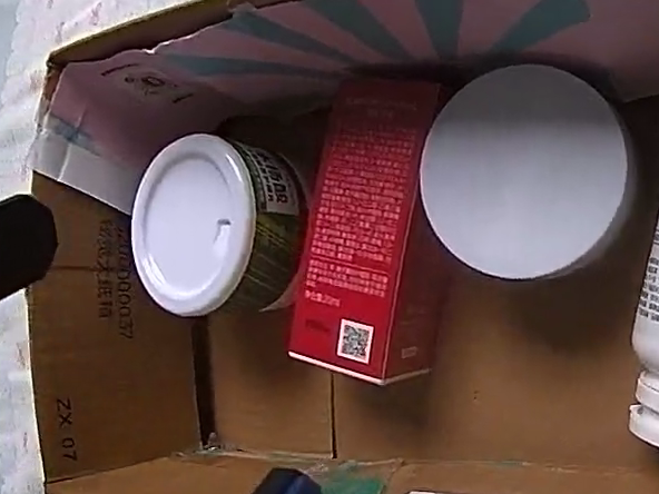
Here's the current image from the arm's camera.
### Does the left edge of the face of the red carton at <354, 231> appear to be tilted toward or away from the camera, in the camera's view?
Away

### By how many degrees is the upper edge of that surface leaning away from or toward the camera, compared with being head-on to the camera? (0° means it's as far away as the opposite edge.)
4 deg away

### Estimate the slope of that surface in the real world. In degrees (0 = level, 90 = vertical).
2 deg

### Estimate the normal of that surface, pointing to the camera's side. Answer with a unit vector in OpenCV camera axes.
[-0.55, -0.04, -0.83]

